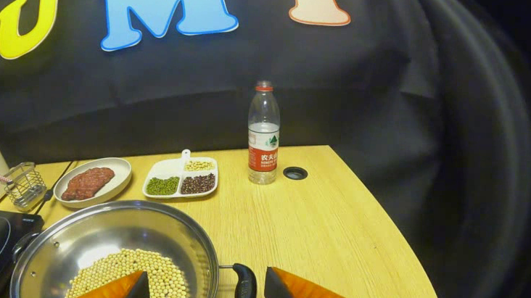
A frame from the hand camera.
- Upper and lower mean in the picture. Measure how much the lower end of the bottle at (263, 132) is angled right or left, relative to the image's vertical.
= left by 1 degree
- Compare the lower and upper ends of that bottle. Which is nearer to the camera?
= the upper end
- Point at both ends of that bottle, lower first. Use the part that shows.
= (261, 183) and (263, 80)
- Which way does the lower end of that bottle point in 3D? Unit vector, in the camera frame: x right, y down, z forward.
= [-0.04, 0.97, 0.24]
